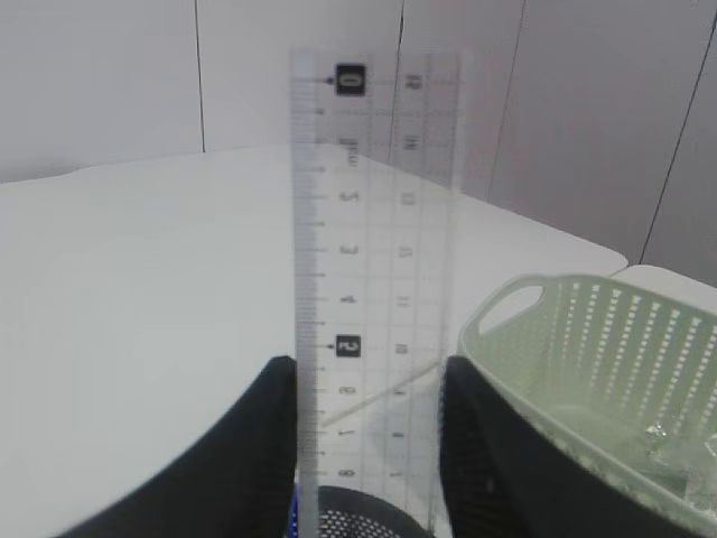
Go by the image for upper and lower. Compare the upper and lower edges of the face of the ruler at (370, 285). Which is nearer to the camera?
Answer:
Upper.
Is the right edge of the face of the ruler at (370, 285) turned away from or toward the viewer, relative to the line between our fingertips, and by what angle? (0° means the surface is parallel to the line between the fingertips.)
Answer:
4° away.
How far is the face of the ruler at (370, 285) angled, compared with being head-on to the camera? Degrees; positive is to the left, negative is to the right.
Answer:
-5
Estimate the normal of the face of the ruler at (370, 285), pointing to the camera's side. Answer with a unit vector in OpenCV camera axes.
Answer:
(0.07, 0.28, -0.96)
